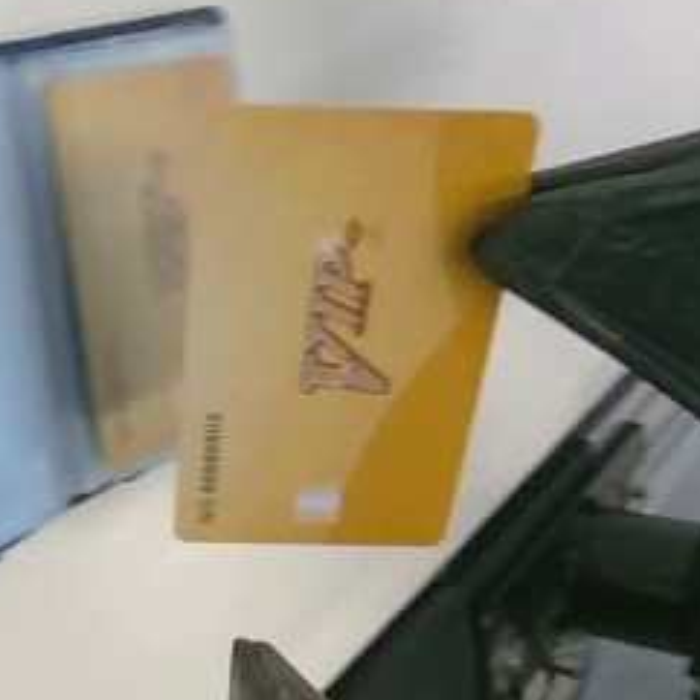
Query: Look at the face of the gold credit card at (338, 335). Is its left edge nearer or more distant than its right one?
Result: nearer
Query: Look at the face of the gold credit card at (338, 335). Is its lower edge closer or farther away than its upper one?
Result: farther away
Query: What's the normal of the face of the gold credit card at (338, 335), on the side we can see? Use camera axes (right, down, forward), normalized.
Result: [0.21, 0.38, -0.90]
